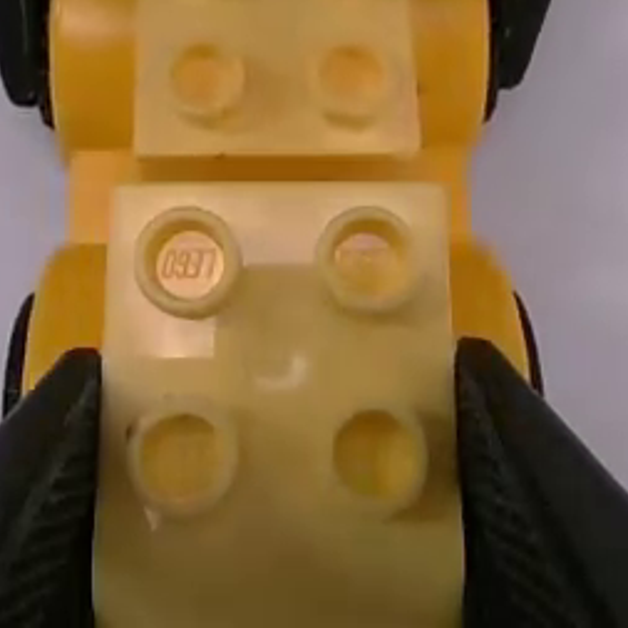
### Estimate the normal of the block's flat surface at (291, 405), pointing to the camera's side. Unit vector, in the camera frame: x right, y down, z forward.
[0.03, -0.08, -1.00]

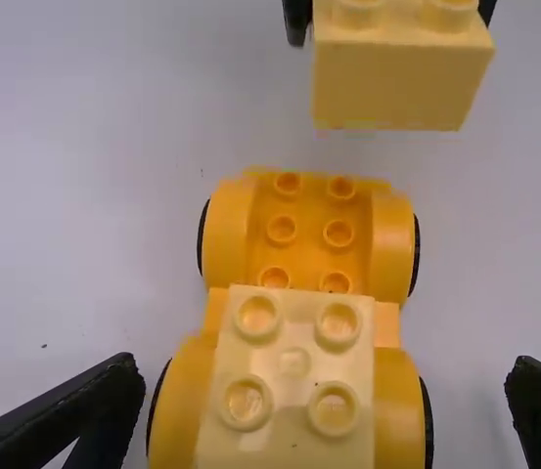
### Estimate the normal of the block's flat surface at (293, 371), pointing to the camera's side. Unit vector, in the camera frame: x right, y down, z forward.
[-0.07, -0.53, -0.85]

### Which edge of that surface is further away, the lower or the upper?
Upper

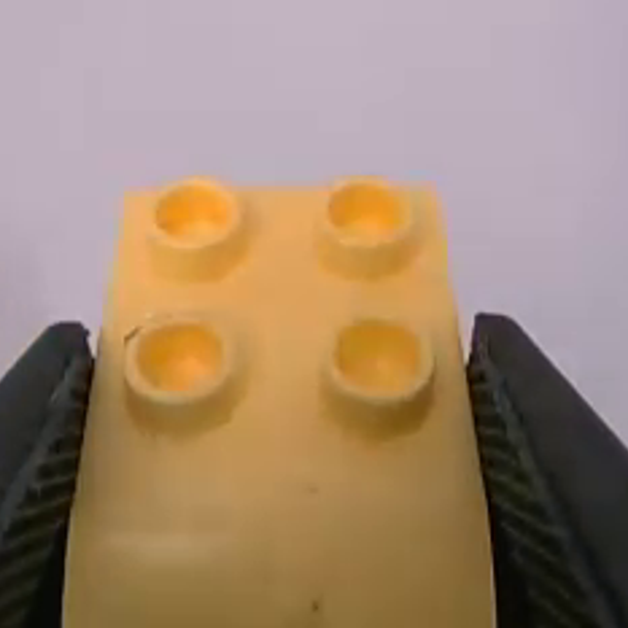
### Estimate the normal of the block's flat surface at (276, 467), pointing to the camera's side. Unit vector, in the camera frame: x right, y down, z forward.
[0.06, -0.50, -0.86]

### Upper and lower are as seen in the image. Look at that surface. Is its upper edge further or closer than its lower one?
Further

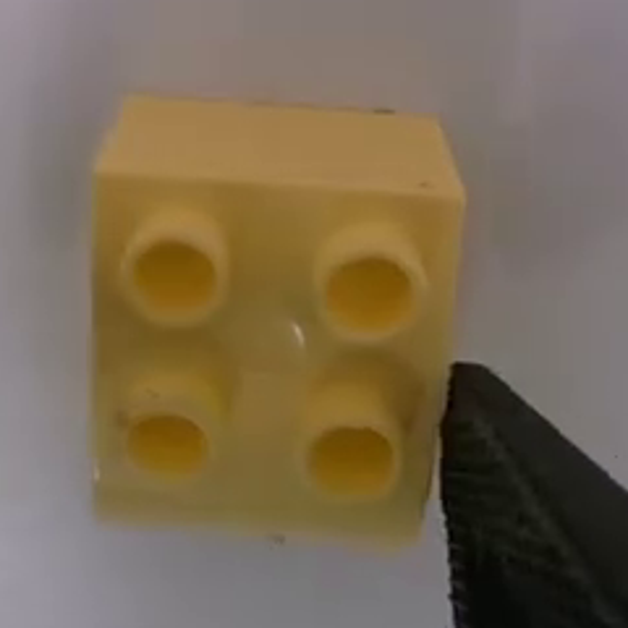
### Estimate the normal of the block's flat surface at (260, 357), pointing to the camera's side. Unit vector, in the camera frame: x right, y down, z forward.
[0.06, 0.41, -0.91]

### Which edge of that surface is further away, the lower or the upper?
Lower

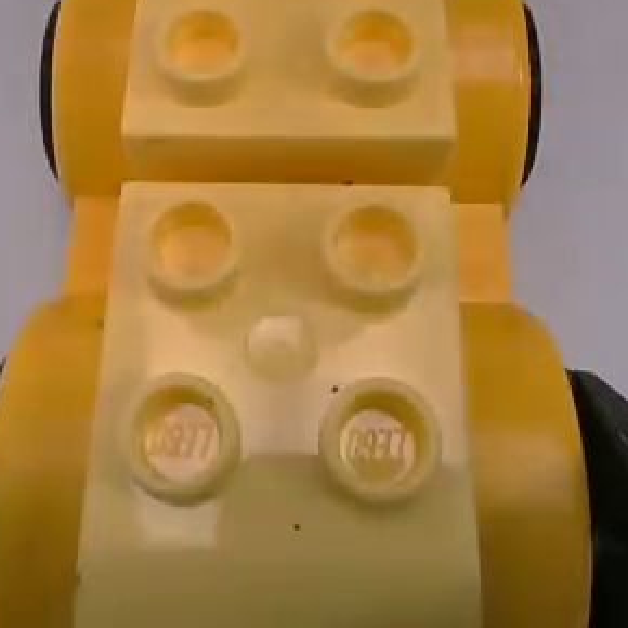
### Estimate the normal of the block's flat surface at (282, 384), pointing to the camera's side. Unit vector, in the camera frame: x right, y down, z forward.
[0.02, -0.22, -0.97]

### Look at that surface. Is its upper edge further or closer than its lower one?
Further

